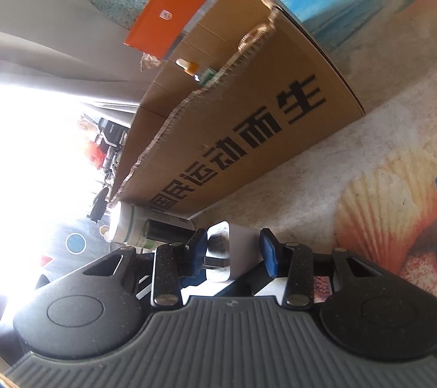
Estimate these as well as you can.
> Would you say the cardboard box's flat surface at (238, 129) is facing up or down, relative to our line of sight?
Down.
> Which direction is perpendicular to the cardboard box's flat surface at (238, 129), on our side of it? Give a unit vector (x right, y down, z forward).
x=0.04, y=0.90, z=-0.43
